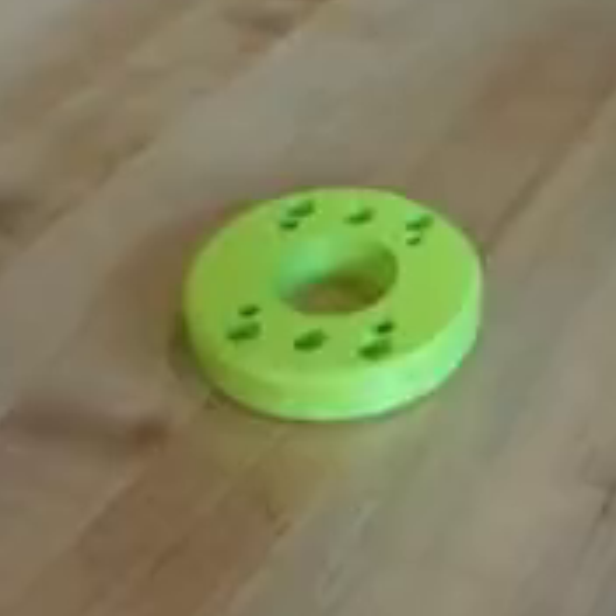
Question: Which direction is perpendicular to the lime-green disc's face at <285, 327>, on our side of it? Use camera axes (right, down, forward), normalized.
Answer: x=-0.12, y=-0.72, z=-0.68

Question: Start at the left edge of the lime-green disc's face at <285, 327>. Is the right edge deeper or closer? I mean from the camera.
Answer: closer

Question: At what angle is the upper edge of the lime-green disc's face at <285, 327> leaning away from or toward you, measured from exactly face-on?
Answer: away from me by 46 degrees

